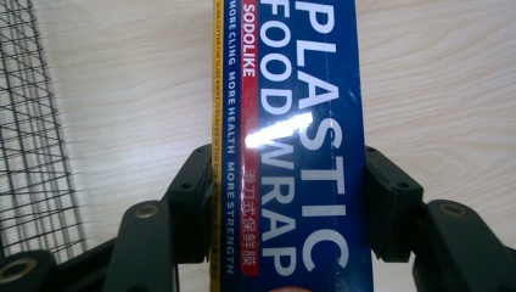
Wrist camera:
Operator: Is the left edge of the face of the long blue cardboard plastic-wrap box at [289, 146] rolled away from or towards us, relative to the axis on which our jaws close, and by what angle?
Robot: Towards us by 8 degrees.
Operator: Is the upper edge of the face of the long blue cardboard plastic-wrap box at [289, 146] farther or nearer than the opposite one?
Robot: Farther.
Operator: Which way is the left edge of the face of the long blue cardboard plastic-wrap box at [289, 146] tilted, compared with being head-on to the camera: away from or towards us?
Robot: Towards us.
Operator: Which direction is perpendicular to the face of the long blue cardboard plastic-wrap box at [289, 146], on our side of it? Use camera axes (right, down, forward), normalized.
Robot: (0.13, -0.18, -0.97)
